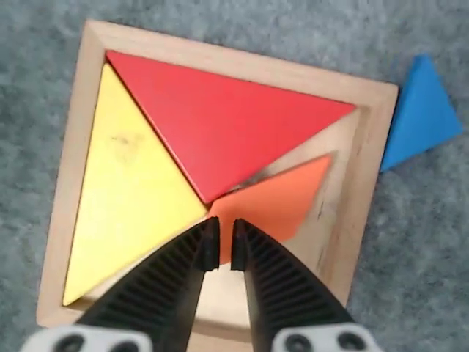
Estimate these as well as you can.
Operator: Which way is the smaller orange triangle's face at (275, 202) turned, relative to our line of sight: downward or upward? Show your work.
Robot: Normal (right, down, forward): (0.02, 0.13, -0.99)
Result: Down
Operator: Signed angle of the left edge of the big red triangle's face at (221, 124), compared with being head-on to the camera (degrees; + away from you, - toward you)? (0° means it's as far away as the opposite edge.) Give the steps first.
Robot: Normal (right, down, forward): (-0.01, 0.06, -1.00)
Result: 3
